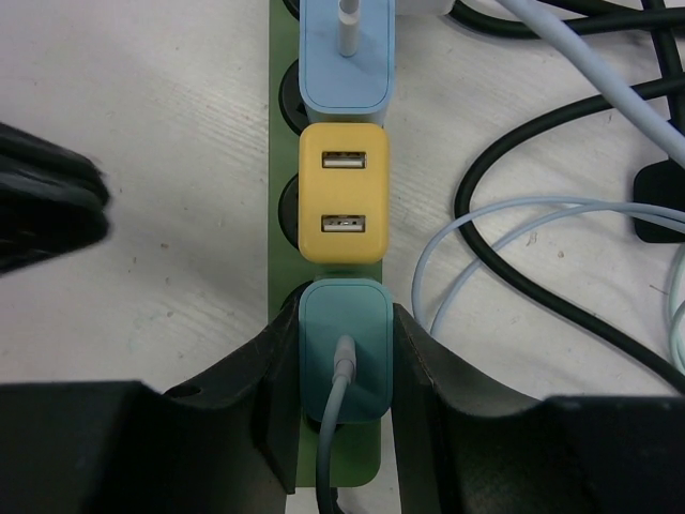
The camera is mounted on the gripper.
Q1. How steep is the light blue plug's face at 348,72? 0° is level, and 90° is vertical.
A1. 2 degrees

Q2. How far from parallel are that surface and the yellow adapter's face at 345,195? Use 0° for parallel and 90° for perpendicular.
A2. 0 degrees

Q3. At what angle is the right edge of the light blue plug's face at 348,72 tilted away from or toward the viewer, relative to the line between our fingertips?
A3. 0 degrees

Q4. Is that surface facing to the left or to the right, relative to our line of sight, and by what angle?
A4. 0 degrees

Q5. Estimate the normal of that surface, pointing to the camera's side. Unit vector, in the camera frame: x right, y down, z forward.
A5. (-0.02, -0.01, -1.00)

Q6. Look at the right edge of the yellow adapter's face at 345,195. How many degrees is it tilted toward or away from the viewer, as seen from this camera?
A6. 1 degree toward

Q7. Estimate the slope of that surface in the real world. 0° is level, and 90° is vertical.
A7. 2 degrees

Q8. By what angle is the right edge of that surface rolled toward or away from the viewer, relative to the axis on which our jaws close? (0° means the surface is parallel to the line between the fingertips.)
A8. 0 degrees

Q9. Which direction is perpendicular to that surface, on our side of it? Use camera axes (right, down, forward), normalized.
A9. (-0.03, -0.02, -1.00)

